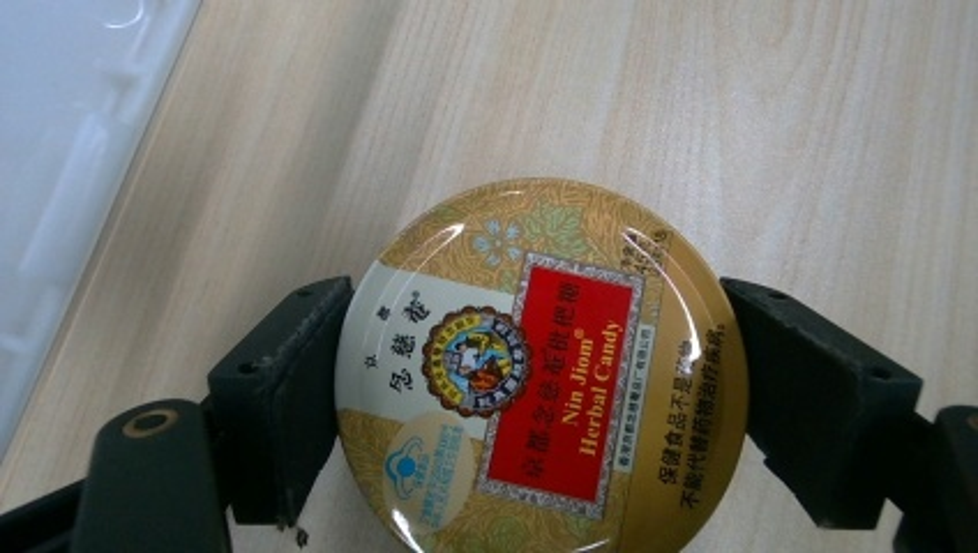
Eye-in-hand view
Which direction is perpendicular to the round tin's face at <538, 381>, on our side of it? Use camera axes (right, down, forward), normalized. [-0.04, -0.10, -0.99]
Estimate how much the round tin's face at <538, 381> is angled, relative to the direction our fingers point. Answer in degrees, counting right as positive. -2
